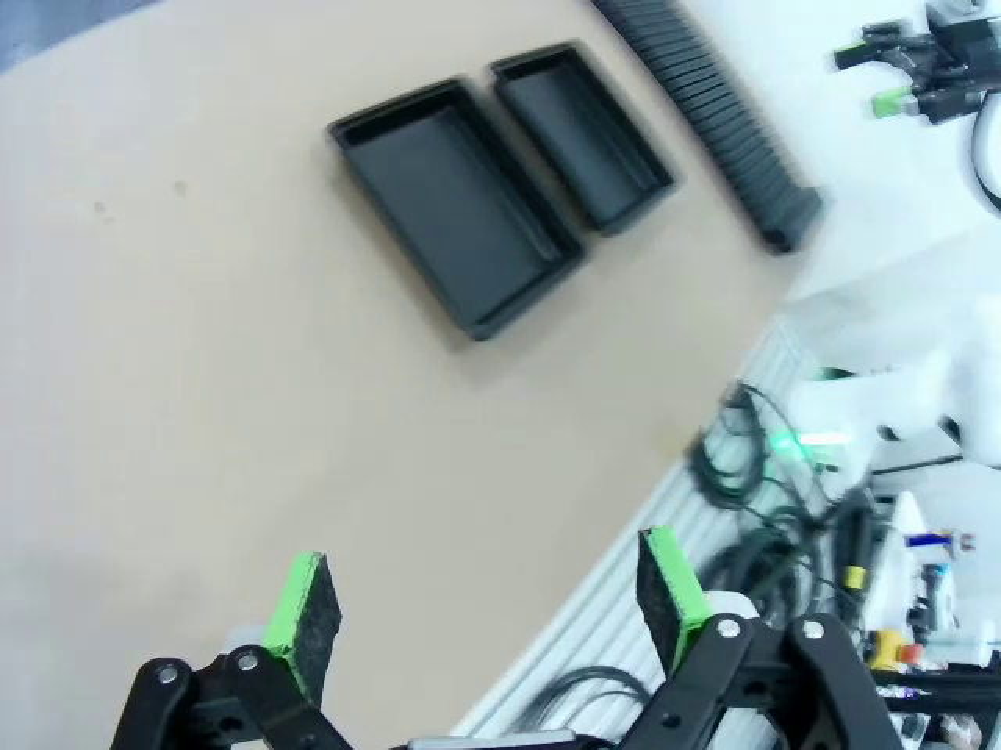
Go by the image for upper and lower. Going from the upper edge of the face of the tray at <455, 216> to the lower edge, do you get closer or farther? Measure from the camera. Closer.
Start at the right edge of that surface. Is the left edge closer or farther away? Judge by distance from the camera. Closer.
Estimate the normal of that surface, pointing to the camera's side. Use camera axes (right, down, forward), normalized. [0.49, -0.21, -0.85]
